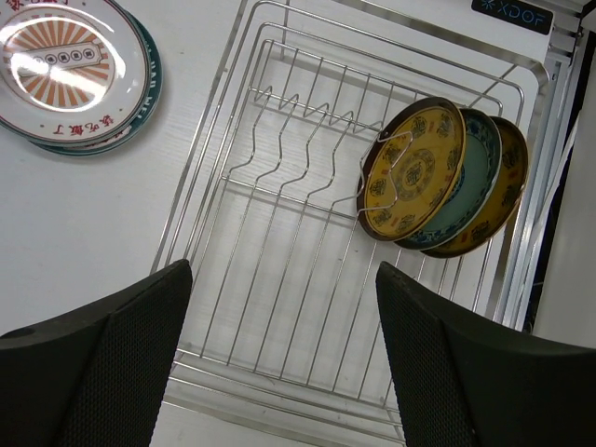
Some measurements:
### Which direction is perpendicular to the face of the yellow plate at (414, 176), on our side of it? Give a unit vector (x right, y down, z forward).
[-0.87, -0.29, -0.40]

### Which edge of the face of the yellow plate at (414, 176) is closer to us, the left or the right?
right

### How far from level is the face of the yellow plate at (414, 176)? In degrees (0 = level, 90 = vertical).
69°

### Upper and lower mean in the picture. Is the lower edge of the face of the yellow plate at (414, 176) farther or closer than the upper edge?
closer

